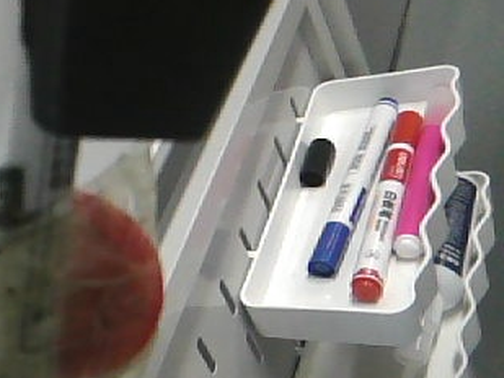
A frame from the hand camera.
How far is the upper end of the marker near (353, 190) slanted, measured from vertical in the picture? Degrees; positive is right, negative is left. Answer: 22
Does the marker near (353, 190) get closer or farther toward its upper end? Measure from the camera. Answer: farther
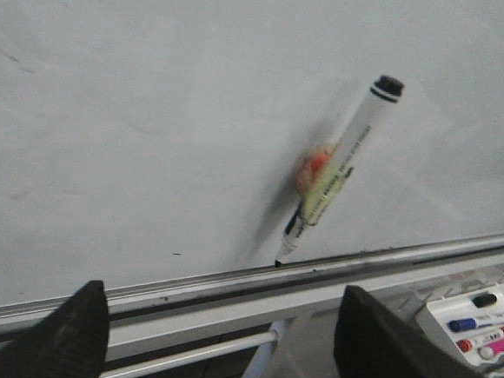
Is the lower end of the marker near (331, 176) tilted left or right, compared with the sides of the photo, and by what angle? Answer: 32° left
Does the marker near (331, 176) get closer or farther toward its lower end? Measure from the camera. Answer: farther
